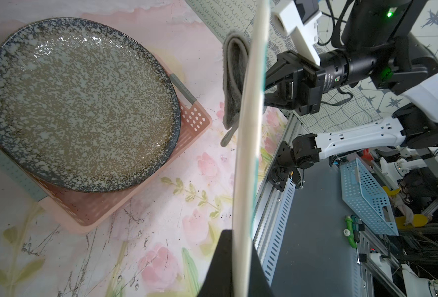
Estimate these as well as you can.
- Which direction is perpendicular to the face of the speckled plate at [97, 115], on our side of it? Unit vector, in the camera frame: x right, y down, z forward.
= [0.73, -0.02, -0.69]
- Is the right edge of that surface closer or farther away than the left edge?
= farther away
